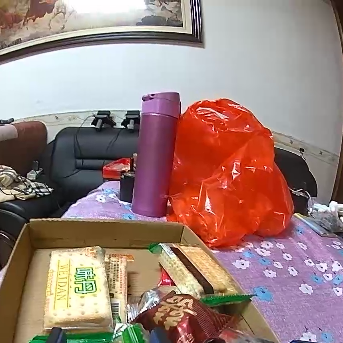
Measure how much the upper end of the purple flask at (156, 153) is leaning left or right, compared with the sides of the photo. Right by 6 degrees
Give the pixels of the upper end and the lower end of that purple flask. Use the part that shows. (161, 90) and (148, 216)
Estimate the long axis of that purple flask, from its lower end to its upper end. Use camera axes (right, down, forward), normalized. [0.13, -0.99, -0.03]
